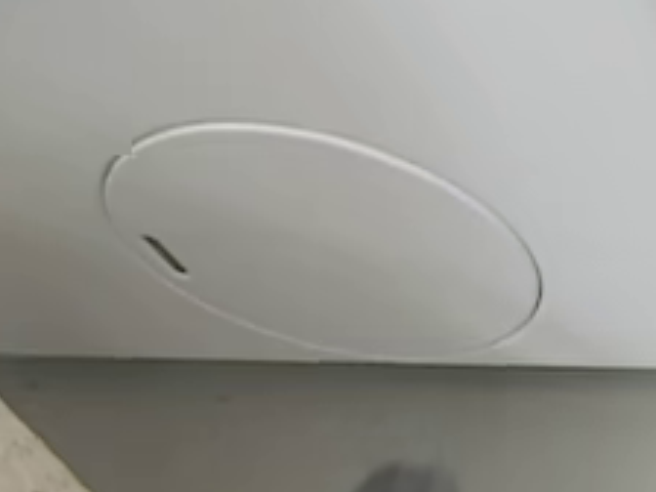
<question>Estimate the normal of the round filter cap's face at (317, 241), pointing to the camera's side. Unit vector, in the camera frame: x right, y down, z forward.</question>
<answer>[-0.26, 0.84, -0.47]</answer>
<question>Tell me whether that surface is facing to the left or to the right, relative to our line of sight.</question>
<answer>Left</answer>
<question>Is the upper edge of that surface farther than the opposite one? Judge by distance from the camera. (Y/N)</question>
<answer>N</answer>
